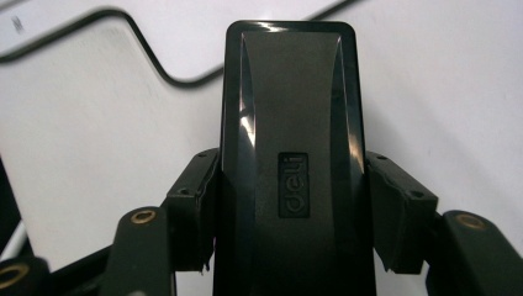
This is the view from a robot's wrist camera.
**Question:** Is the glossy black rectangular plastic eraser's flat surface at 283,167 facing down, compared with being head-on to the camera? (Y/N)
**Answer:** N

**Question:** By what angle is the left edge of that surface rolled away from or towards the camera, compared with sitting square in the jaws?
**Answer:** Away by 2°

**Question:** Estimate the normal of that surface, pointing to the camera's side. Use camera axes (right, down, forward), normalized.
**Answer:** [-0.02, -0.22, -0.98]

